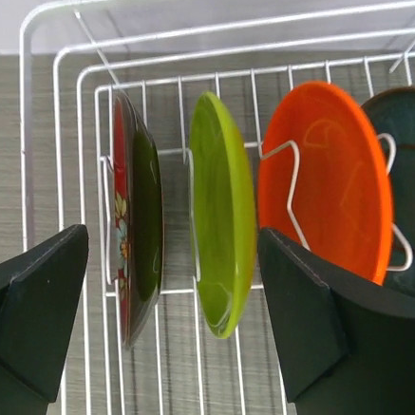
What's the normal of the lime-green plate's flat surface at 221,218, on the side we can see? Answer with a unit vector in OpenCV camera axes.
x=-0.97, y=0.06, z=-0.23
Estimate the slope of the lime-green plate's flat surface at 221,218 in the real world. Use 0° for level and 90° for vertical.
75 deg
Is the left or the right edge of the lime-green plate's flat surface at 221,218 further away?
left
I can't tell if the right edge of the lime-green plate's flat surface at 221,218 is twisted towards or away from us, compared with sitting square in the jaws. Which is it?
towards
